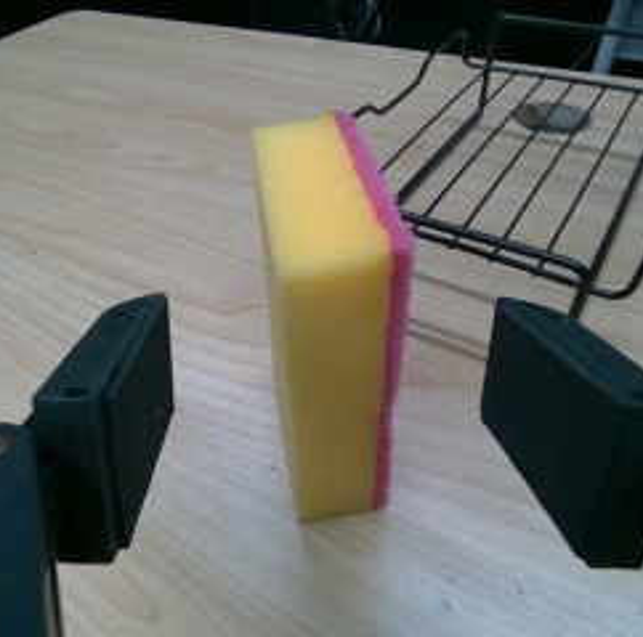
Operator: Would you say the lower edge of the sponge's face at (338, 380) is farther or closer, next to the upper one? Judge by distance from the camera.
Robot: farther
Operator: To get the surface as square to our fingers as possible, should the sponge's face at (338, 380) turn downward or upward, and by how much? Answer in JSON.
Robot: {"turn": "up", "degrees": 25}
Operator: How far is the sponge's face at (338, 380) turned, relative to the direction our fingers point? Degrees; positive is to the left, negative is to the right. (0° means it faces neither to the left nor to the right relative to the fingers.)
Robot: -7
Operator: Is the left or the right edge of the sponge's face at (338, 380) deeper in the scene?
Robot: right
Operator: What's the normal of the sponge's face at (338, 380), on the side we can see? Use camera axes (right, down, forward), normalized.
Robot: (0.16, 0.68, -0.72)
